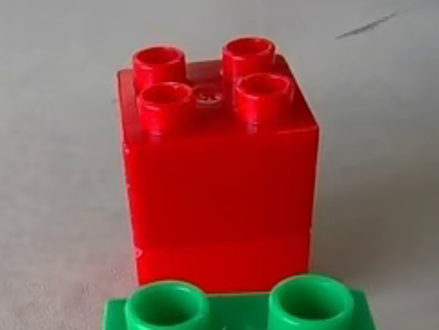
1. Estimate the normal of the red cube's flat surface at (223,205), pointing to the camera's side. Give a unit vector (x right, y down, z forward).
x=0.10, y=0.52, z=-0.85
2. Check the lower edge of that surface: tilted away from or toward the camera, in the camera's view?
Away
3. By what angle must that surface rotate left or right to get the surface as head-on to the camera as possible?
Turn it 7 deg left
